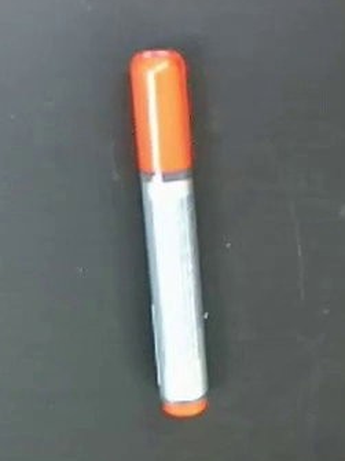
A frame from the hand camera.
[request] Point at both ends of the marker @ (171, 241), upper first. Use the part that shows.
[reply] (159, 49) and (182, 417)
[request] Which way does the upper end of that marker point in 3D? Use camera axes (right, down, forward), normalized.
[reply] (-0.05, -0.95, -0.30)
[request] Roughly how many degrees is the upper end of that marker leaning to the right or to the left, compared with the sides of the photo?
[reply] 4° to the left
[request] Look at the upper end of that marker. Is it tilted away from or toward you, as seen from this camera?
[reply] toward me
